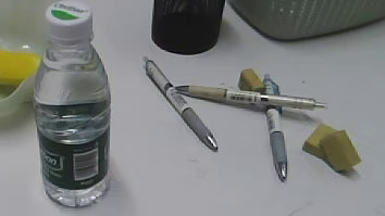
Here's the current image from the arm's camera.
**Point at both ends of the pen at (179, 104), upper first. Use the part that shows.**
(142, 59) and (216, 150)

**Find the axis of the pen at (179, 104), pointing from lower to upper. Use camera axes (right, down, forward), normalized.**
[-0.52, -0.63, 0.58]

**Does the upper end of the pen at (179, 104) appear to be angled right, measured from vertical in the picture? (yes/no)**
No

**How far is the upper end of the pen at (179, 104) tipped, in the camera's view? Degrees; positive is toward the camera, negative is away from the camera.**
-37

